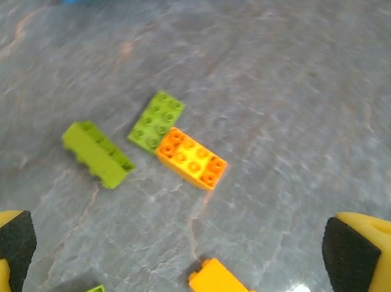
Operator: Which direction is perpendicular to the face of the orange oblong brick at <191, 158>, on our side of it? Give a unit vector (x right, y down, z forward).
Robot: [0.26, -0.26, -0.93]
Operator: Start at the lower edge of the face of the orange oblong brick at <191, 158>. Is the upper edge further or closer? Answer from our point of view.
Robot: further
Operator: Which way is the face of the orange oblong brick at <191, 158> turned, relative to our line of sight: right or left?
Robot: right
